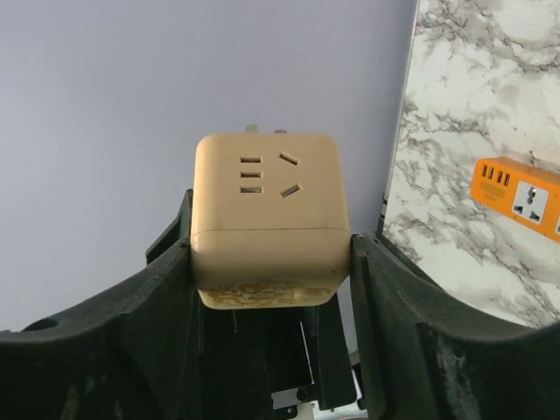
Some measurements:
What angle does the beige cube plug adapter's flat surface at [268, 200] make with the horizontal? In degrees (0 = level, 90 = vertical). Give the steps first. Normal (right, down, forward): [0.07, -0.44, -0.89]
Up: [-0.96, 0.07, -0.27]
Result: 81°.
